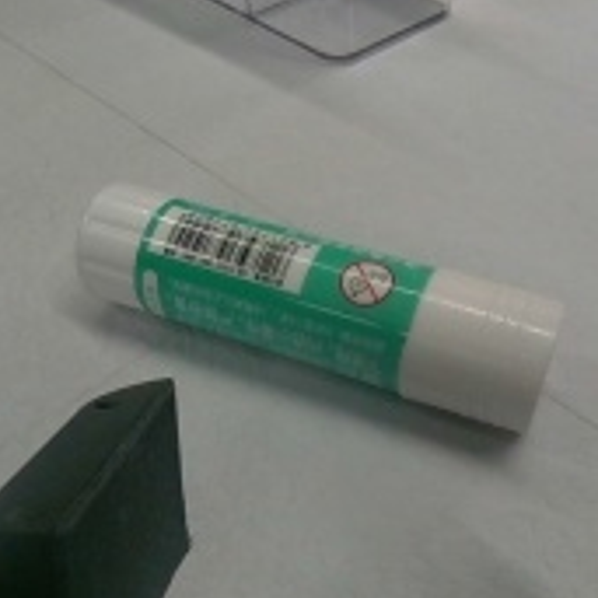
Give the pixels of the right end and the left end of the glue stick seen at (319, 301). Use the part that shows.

(546, 370) and (81, 229)

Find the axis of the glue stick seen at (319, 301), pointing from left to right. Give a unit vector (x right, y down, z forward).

(0.91, 0.27, -0.31)

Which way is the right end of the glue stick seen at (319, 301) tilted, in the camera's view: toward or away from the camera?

toward

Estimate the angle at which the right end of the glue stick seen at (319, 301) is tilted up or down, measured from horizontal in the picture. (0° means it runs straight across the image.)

17 degrees down

